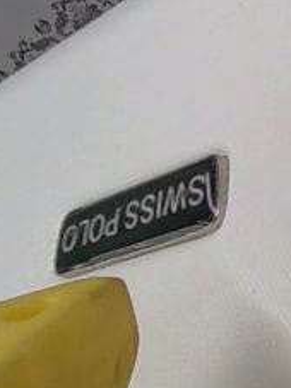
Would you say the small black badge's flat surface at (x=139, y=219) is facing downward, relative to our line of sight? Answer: no
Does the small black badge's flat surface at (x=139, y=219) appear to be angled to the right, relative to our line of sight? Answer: no
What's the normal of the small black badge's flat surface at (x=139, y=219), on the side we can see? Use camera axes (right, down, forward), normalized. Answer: (-0.79, -0.28, -0.55)
